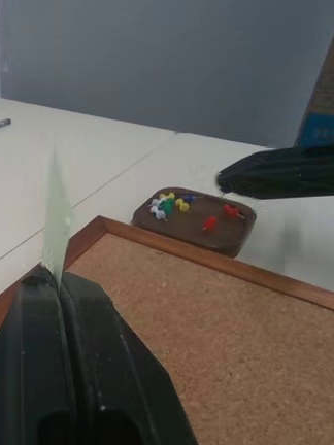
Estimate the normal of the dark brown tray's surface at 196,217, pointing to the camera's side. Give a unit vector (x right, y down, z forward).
[0.16, -0.84, -0.51]
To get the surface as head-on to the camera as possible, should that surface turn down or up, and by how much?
turn it 60 deg down
